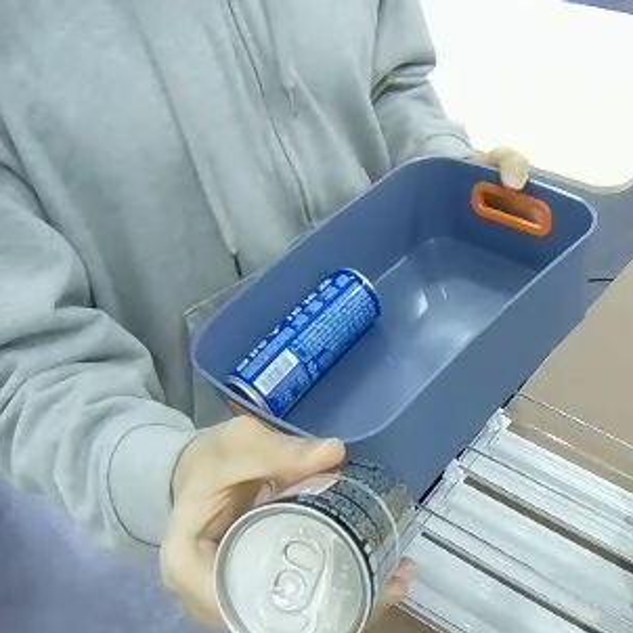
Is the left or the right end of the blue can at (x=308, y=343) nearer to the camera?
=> the left end
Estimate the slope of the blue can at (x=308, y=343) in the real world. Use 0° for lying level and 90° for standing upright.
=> 3°
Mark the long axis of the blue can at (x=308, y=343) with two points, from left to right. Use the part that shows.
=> (x=247, y=404) and (x=371, y=285)
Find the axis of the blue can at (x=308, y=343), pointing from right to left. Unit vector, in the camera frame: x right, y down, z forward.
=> [-0.67, 0.61, -0.42]
